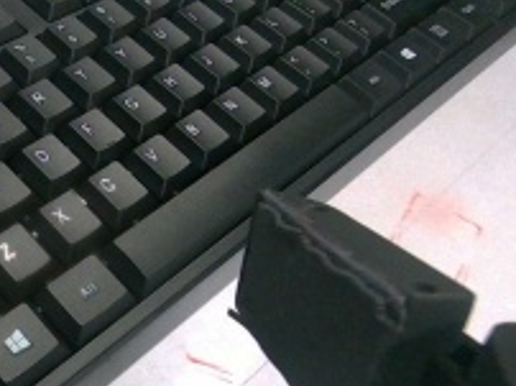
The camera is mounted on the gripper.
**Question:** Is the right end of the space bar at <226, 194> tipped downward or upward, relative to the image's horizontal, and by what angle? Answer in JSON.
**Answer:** {"direction": "up", "degrees": 36}

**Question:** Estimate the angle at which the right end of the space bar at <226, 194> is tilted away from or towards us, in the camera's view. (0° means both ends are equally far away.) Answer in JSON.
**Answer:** {"direction": "away", "degrees": 46}

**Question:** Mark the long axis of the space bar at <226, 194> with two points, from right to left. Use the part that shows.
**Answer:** <356, 99> and <117, 274>

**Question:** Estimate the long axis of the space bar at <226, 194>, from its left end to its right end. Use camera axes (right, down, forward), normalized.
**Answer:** [0.55, -0.44, 0.71]

